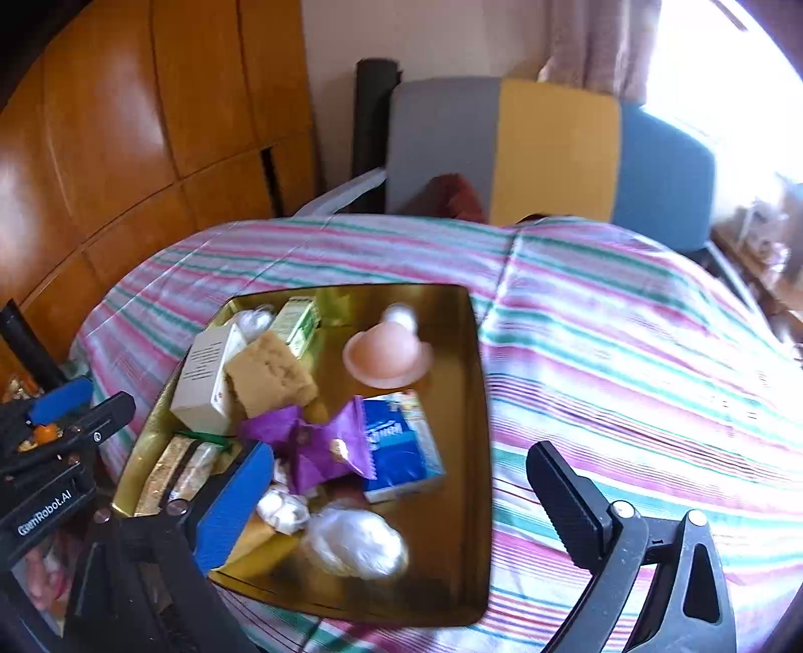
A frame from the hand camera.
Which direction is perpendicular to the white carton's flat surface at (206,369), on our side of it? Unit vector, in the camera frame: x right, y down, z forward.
[-0.10, -0.73, -0.68]
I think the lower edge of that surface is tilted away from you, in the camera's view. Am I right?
no
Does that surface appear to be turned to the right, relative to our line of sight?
no
